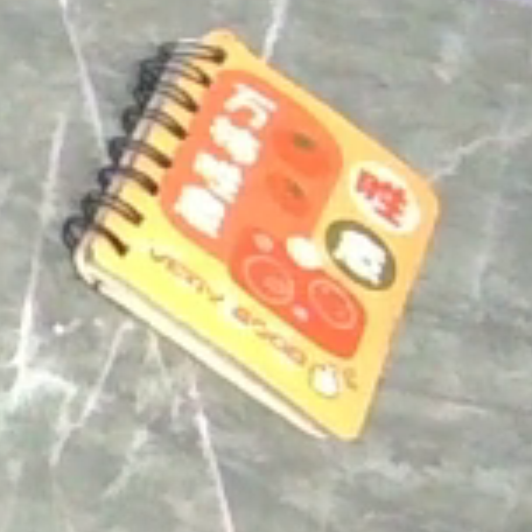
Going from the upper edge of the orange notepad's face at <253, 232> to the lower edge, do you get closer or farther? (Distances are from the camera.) closer
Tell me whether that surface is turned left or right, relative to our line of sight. right
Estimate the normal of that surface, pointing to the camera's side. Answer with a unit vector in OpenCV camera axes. [0.68, -0.42, -0.60]
